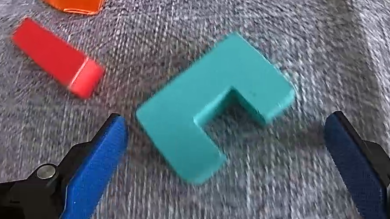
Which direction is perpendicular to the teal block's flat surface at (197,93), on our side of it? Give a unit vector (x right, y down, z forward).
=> x=-0.22, y=-0.26, z=-0.94
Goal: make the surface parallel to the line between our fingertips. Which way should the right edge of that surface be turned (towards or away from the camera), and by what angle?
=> Turn it away from the camera by 7 deg.
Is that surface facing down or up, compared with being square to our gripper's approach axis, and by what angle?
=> Up by 44 deg.
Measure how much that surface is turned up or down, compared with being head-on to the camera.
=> Up by 19 deg.
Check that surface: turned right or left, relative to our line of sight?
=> Left.
